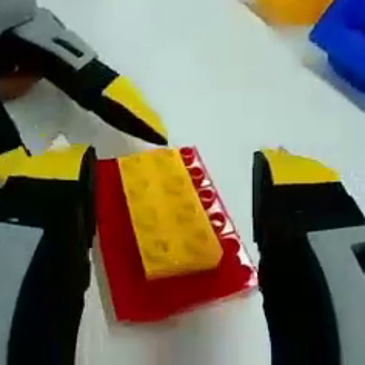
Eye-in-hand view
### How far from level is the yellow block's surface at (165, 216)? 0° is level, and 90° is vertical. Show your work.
Normal (right, down, forward): (0.00, -0.60, -0.80)
Up: (0.05, -0.58, -0.81)
Result: 3 degrees

